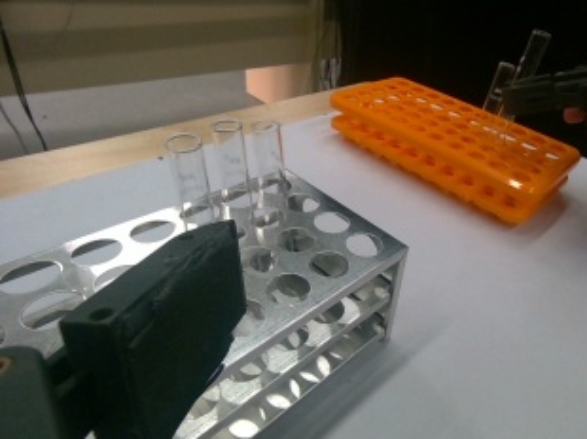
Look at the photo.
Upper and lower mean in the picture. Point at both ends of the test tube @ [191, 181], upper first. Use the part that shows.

[183, 133] and [200, 228]

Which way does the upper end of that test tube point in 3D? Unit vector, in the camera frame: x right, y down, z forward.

x=0.05, y=-0.67, z=-0.74

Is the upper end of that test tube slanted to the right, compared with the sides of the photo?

no

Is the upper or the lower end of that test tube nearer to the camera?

upper

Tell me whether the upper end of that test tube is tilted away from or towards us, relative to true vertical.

towards

